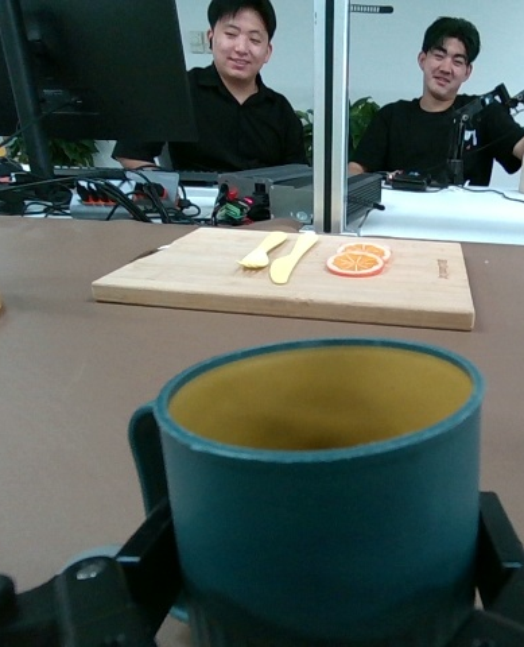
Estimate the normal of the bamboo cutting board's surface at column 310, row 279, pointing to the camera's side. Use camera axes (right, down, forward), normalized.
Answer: x=-0.04, y=-0.92, z=-0.39
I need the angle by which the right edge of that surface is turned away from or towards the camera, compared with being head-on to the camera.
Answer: towards by 1 degree
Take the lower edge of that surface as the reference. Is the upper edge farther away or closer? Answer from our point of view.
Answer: farther away
